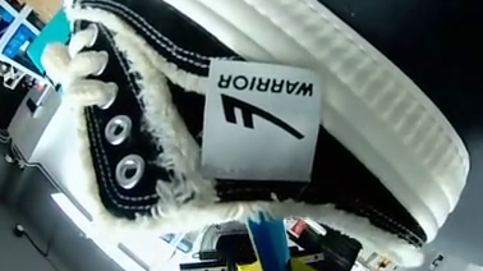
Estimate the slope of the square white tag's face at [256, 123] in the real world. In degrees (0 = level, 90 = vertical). 79 degrees.
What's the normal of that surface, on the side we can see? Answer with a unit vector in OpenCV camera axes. (-0.01, 0.04, -1.00)
